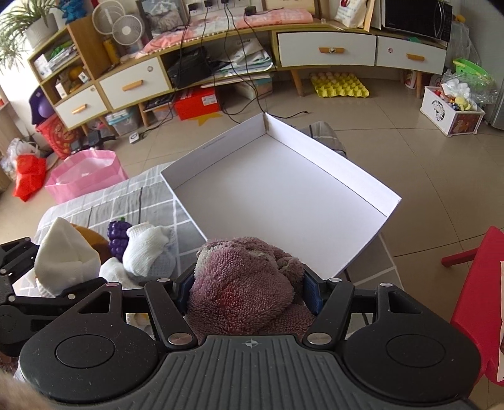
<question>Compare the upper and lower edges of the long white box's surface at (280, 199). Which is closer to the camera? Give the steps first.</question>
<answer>Normal (right, down, forward): [-0.15, -0.61, -0.78]
Result: lower</answer>
